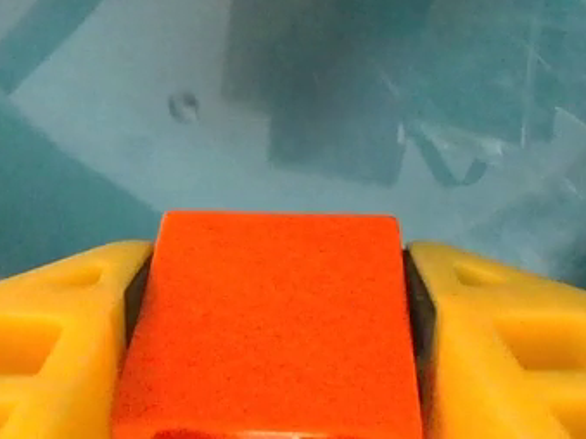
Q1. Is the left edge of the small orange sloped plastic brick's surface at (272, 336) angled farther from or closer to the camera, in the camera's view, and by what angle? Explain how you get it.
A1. Normal (right, down, forward): [0.01, -0.64, -0.77]
Result: 1 degree farther from the camera.

